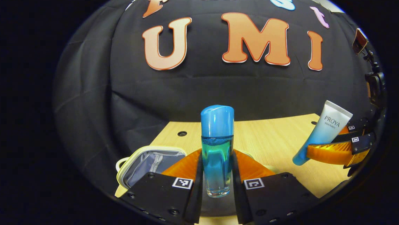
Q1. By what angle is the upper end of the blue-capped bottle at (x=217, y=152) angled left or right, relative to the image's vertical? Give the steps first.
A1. Ends: upper (x=216, y=105); lower (x=219, y=197)
Result: left by 2 degrees

